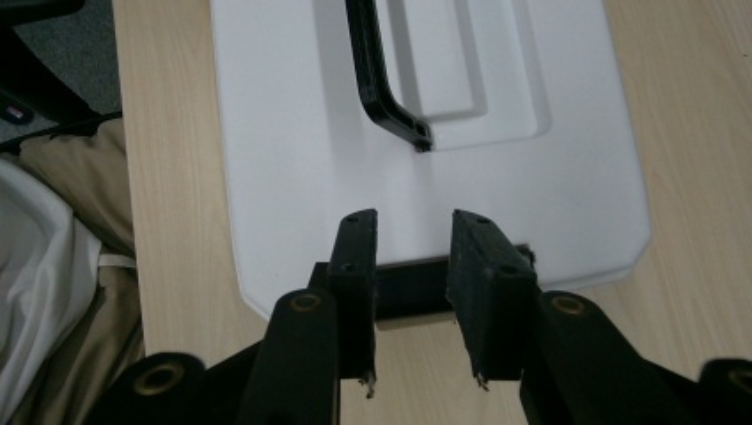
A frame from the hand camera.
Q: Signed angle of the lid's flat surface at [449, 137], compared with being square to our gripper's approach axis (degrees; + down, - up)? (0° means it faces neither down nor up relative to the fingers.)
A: -27
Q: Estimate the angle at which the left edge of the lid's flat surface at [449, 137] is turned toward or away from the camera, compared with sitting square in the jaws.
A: 0 deg.
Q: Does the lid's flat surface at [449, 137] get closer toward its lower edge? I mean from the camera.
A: Yes.
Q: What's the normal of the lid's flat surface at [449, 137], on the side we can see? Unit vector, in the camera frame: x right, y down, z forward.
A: [0.01, -0.16, -0.99]
